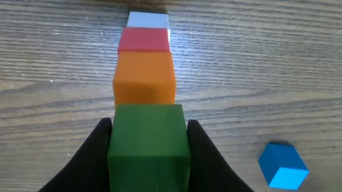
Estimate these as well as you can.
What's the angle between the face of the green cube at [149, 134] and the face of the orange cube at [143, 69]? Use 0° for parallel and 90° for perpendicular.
7°
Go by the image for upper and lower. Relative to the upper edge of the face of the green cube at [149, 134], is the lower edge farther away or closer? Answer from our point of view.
closer
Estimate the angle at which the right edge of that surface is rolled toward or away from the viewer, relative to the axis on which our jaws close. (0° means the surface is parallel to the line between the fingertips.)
toward the viewer by 1°
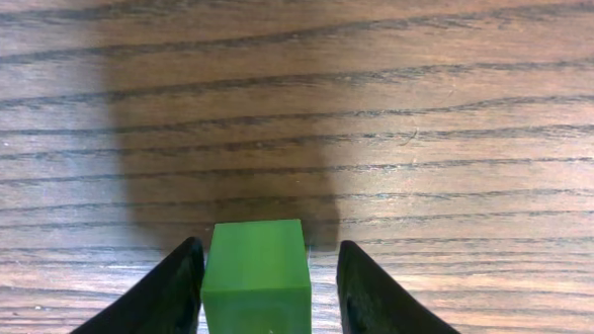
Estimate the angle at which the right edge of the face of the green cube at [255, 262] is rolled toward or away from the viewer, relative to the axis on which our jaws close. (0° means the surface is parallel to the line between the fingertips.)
toward the viewer by 3°
